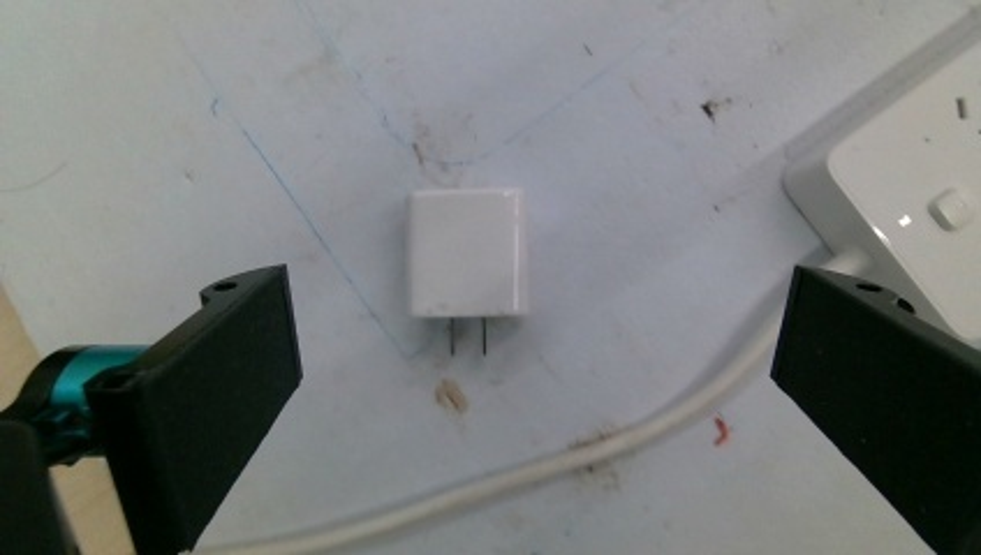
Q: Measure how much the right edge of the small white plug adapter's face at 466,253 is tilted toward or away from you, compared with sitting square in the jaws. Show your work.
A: Normal (right, down, forward): [-0.02, -0.13, -0.99]
Line between the fingertips: [1.00, 0.00, 0.00]
Result: Toward by 1°
